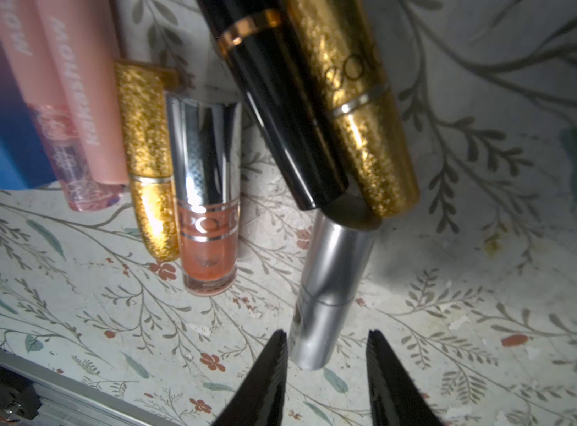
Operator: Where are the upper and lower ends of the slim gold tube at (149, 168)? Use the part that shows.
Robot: (135, 61) and (162, 262)
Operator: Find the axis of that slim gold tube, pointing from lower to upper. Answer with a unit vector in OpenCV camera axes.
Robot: x=0.11, y=-0.88, z=-0.47
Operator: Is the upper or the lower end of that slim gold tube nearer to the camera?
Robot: upper
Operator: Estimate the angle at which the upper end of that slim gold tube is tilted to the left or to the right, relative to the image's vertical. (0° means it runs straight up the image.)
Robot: left by 8 degrees
